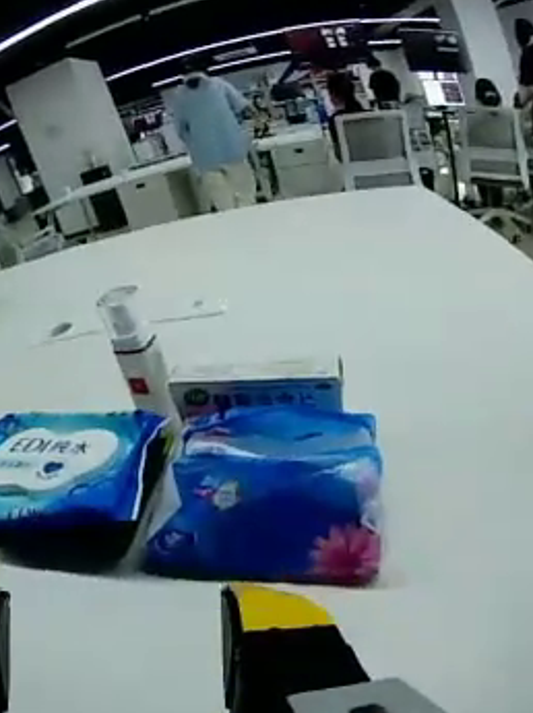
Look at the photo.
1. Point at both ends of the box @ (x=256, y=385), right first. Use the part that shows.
(x=342, y=381) and (x=170, y=390)
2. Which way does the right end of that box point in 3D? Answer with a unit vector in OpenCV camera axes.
(0.97, -0.08, -0.24)
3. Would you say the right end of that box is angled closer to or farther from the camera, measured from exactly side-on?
Closer
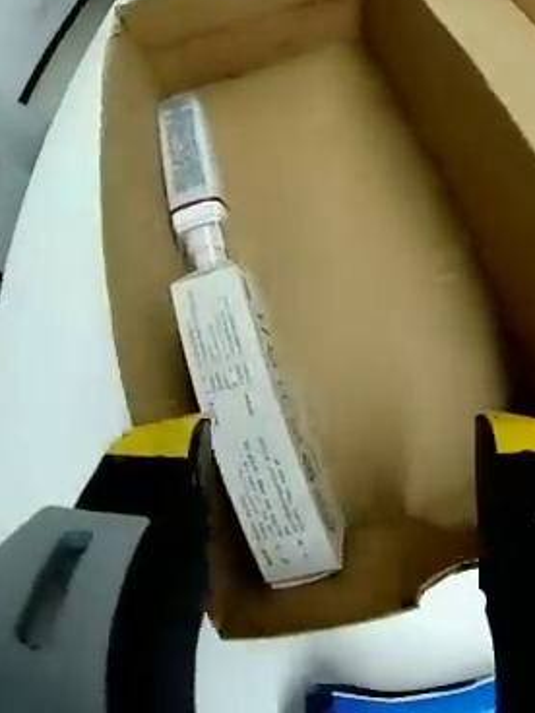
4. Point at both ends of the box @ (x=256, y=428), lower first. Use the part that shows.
(x=318, y=578) and (x=208, y=270)
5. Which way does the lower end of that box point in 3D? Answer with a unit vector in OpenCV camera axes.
(0.30, 0.94, -0.14)
